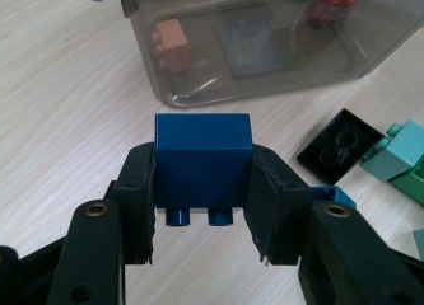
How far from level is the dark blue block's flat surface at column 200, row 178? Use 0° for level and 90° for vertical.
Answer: 42 degrees.
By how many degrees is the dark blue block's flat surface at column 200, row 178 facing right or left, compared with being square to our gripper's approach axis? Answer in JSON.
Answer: {"direction": "none", "degrees": 0}
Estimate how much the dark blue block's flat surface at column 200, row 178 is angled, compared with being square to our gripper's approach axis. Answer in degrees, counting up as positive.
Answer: 0
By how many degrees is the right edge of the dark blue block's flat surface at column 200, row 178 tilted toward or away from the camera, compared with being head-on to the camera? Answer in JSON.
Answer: {"direction": "away", "degrees": 5}
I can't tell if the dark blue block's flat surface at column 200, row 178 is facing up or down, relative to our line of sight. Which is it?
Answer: Down.
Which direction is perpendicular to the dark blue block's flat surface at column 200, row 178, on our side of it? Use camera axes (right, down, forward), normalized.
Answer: (0.12, 0.30, -0.95)
